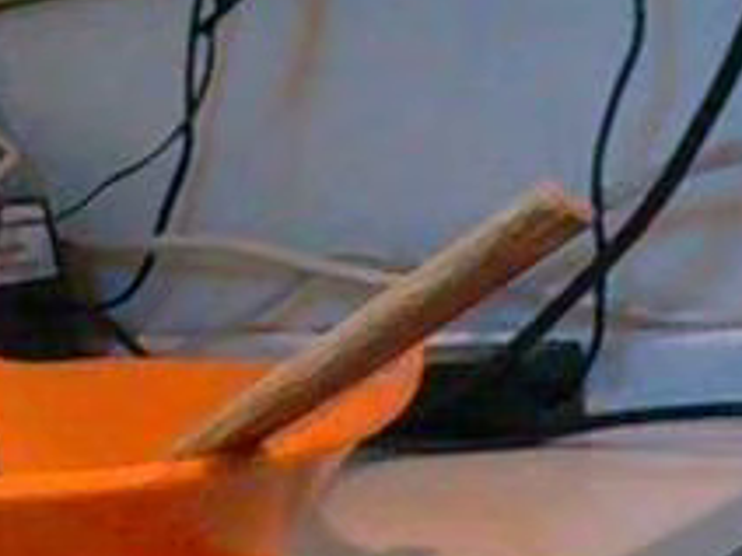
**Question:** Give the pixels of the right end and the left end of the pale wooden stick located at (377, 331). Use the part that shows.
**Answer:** (580, 196) and (177, 466)

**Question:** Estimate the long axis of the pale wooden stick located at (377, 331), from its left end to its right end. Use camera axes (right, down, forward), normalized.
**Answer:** x=0.74, y=-0.51, z=-0.43

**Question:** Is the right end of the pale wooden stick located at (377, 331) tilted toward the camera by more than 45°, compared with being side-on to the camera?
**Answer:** No.

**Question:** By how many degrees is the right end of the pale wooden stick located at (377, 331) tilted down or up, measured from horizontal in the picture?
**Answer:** Up by 34°.

